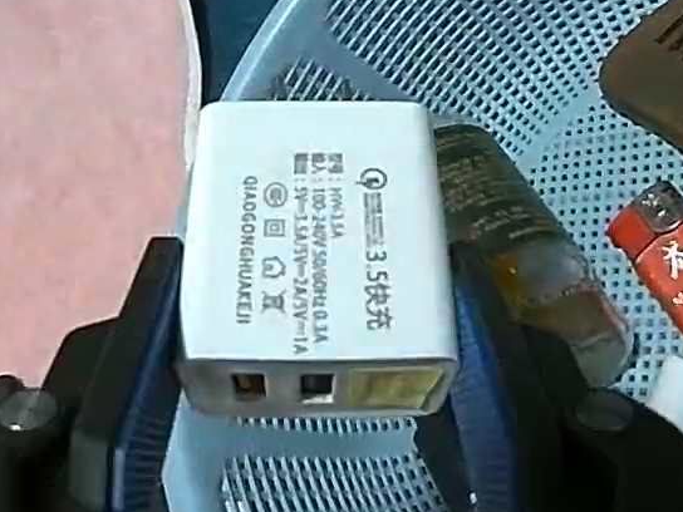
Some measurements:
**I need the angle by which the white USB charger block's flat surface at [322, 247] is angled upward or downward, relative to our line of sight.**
25° up

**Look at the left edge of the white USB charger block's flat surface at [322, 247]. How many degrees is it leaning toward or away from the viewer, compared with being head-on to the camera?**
0°

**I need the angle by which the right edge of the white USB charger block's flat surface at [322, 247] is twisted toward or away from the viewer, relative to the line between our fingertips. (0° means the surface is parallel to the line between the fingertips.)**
1° toward

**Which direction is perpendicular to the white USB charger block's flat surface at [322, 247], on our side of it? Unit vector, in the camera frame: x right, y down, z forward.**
[0.03, -0.41, -0.91]

